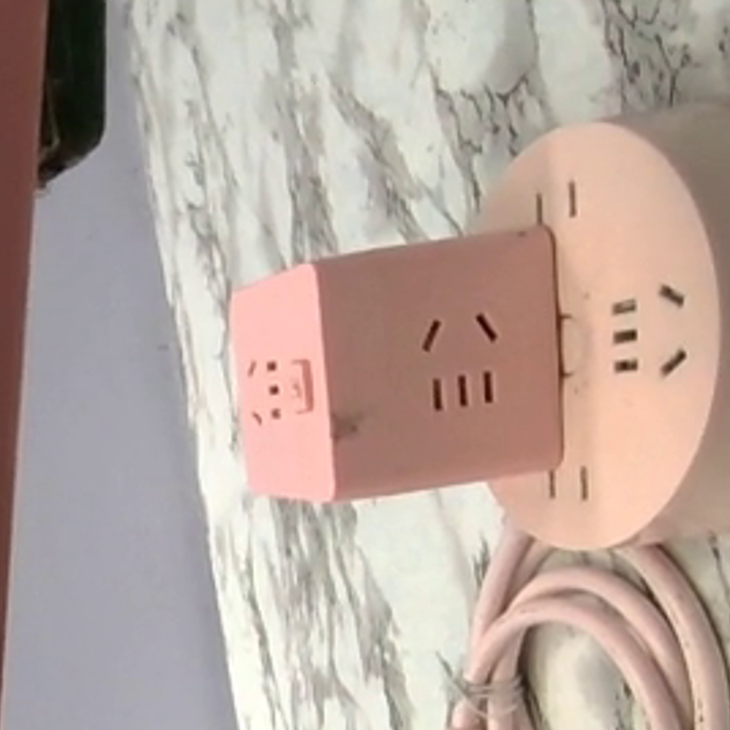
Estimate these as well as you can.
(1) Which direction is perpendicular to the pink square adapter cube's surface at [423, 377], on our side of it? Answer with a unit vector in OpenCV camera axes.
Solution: x=0.43, y=-0.04, z=-0.90
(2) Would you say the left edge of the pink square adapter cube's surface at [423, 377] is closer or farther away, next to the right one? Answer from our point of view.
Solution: Closer.
